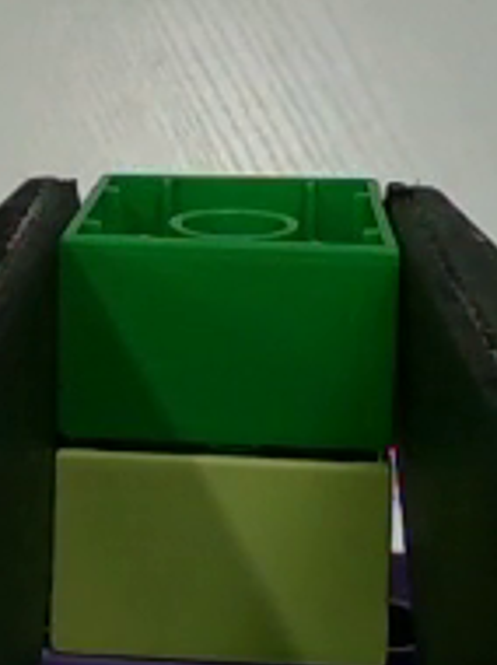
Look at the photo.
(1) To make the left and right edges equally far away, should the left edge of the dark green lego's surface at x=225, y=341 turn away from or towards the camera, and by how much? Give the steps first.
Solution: Normal (right, down, forward): [-0.05, 0.23, -0.97]
Result: Turn it towards the camera by 4 deg.
